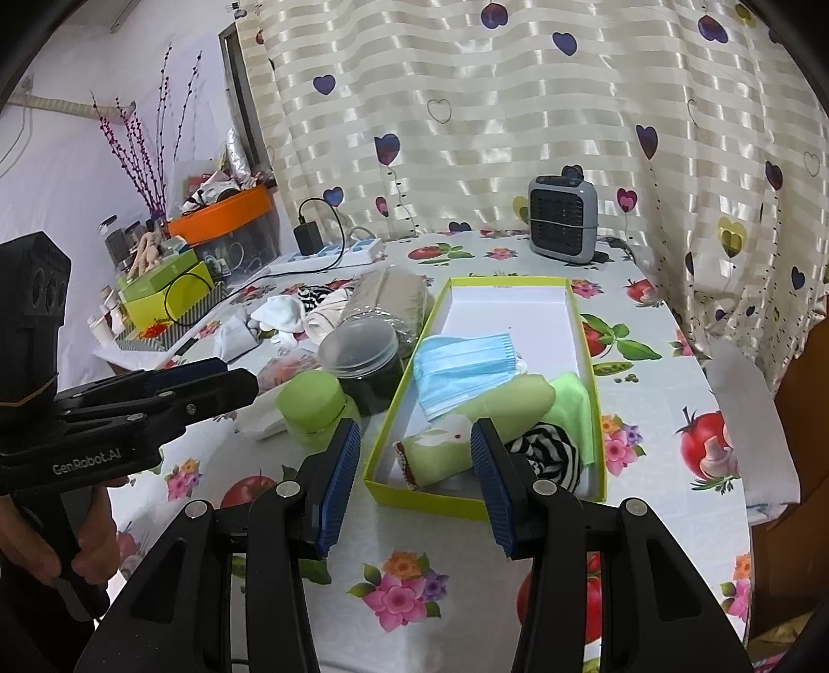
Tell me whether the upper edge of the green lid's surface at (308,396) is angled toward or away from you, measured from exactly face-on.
away
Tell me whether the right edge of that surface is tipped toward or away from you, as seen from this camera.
toward
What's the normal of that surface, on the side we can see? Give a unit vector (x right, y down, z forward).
x=-0.19, y=-0.76, z=-0.63
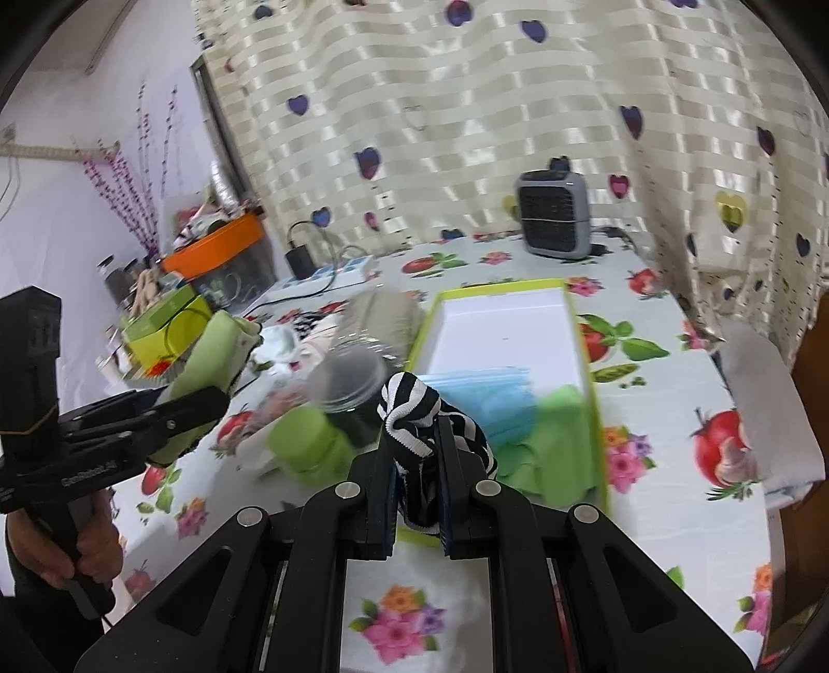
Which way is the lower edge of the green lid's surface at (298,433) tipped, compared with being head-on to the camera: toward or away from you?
toward
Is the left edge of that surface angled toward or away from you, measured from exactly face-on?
away
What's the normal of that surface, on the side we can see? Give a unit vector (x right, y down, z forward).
x=-0.30, y=-0.76, z=-0.58
